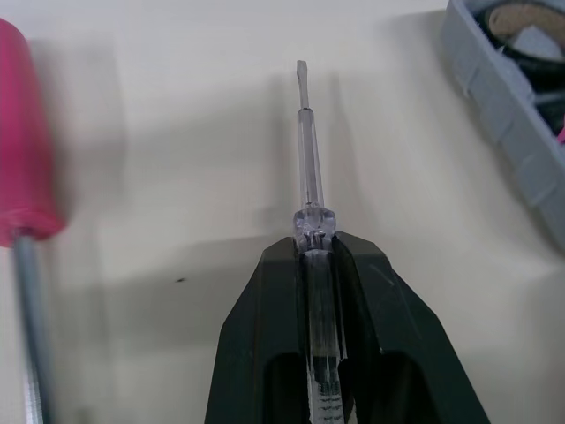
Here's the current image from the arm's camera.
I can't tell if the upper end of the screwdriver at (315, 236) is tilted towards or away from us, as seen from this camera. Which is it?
Away.
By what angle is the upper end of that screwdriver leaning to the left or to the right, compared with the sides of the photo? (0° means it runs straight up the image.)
5 degrees left.
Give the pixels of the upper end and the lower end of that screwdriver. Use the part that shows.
(300, 61) and (330, 423)
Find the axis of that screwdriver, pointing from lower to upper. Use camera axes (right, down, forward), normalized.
(-0.03, -0.86, 0.50)
